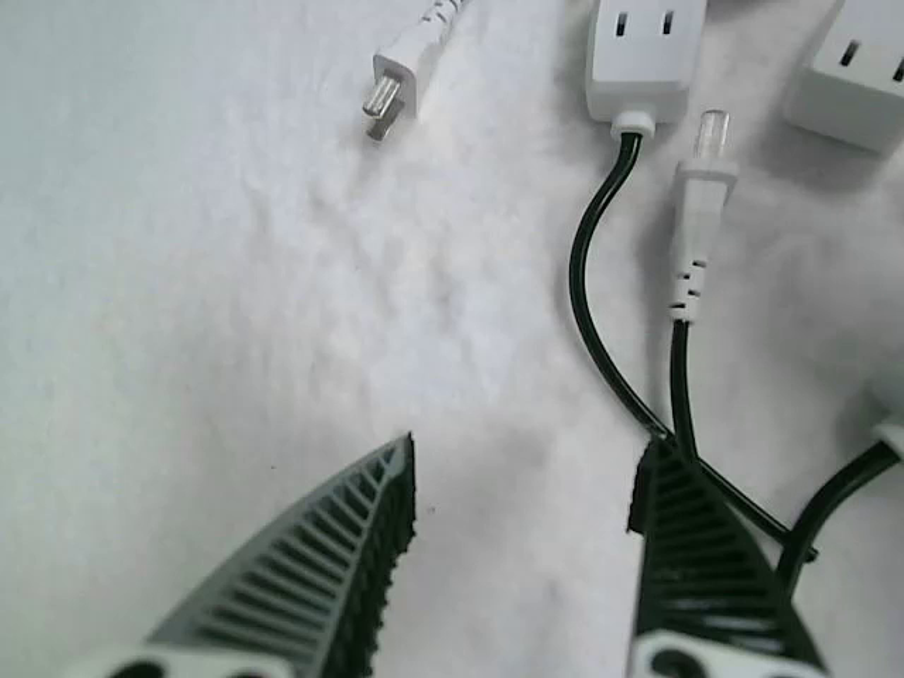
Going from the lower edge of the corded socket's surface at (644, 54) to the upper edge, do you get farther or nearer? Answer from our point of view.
Farther
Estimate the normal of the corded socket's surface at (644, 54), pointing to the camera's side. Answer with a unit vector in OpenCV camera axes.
(-0.26, -0.16, -0.95)
